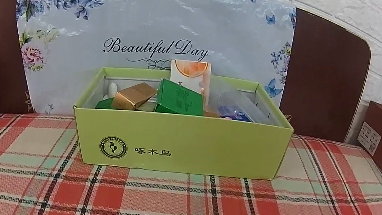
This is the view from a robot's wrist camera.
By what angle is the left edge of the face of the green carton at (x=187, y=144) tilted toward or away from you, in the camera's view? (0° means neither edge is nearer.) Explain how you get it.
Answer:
Normal (right, down, forward): [0.07, 0.46, -0.88]
Result: Toward me by 3 degrees.
